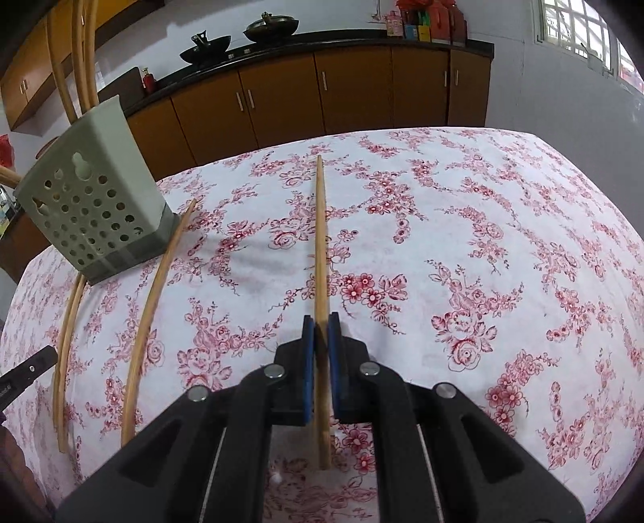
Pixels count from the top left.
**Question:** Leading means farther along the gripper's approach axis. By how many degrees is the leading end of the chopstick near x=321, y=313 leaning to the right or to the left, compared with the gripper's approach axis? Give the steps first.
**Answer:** Ends: upper x=320, y=155; lower x=323, y=469
Axis, lower to upper (right, down, forward): x=-0.01, y=-0.76, z=0.65
Fingers: x=-0.01, y=-0.25, z=0.97
Result: left by 1 degree

